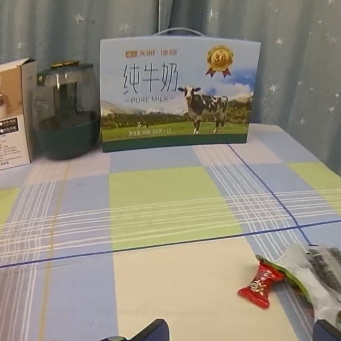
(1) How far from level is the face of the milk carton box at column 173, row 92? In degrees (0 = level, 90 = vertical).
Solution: 87 degrees
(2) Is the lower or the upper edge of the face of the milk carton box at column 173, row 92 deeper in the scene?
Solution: The lower edge
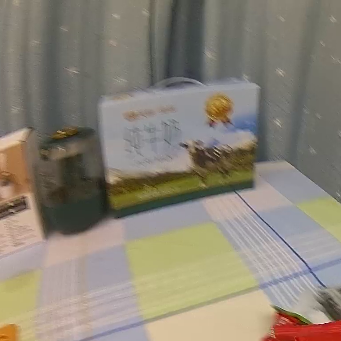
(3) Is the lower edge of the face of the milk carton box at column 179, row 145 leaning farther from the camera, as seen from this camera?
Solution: Yes
